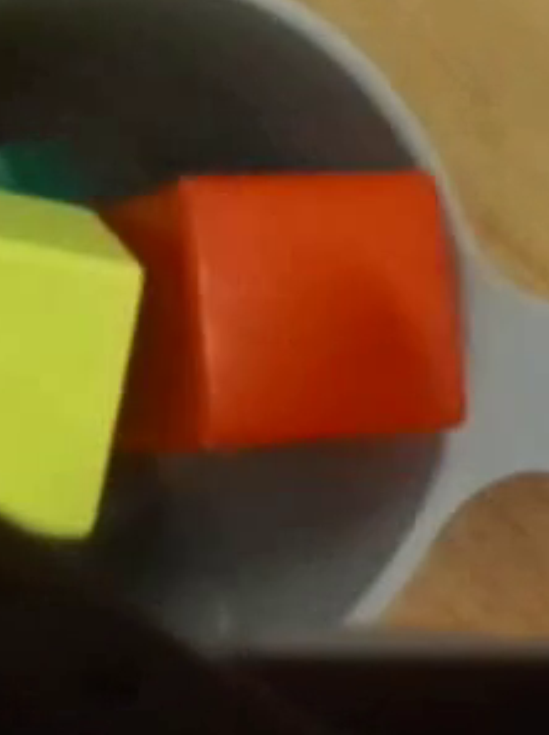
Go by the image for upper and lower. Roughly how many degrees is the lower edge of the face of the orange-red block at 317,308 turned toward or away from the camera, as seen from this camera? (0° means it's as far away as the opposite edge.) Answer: Away by 4 degrees
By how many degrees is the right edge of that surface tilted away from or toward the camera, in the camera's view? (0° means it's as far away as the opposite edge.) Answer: Away by 28 degrees
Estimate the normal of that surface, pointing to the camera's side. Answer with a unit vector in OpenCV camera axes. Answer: [0.45, 0.09, -0.89]
